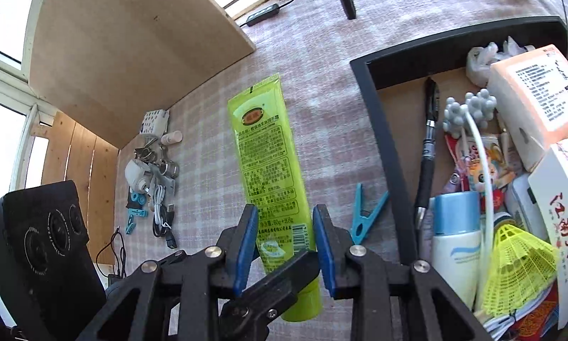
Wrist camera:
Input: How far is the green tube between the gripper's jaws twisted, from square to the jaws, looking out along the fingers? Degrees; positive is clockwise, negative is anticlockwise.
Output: -14
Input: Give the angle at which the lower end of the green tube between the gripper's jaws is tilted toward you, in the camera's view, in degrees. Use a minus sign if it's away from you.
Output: 7
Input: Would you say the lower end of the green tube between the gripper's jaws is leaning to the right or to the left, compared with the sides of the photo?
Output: Right.
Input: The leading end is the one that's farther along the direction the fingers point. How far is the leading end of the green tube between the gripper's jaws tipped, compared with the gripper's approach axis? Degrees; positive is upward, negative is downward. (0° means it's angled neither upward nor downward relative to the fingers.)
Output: 64
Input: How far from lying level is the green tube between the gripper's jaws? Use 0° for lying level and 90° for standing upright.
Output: 12°.
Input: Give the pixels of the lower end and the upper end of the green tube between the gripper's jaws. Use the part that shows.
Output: (293,267) and (251,78)
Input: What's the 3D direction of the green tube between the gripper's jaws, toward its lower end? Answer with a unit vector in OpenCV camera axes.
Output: (0.22, 0.97, -0.10)
